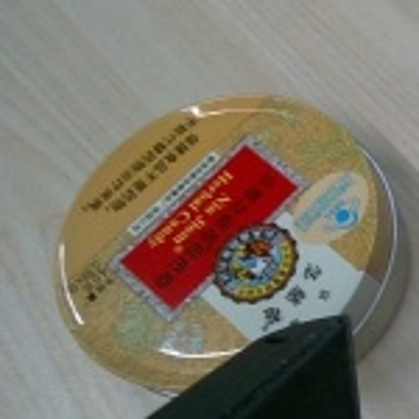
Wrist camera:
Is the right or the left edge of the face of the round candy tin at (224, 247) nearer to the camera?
right
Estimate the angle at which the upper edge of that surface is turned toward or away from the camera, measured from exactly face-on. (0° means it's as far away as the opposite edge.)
away by 25 deg
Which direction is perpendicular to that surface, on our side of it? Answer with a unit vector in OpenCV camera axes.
[-0.51, -0.42, -0.75]
